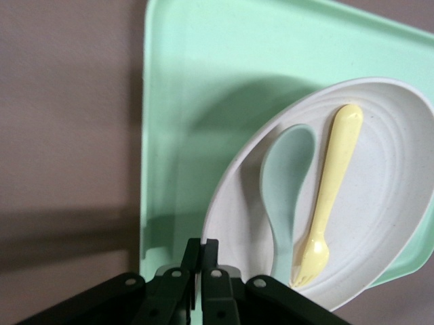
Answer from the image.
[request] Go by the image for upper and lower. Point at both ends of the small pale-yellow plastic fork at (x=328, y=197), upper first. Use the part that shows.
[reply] (x=350, y=104) and (x=305, y=291)
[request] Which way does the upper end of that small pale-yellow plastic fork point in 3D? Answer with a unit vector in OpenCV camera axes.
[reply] (0.08, -0.94, -0.32)
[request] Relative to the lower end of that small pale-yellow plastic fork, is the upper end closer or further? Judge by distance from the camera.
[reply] Closer
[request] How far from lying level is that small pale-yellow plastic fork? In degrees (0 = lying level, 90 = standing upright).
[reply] 3 deg
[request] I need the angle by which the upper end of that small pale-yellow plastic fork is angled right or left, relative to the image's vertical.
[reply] Right by 14 deg
